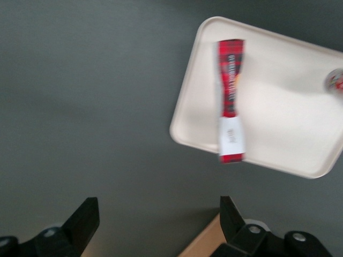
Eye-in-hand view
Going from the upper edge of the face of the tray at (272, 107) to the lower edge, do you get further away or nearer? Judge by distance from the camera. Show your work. Normal (right, down, forward): (-0.06, 0.33, -0.94)
Result: further away
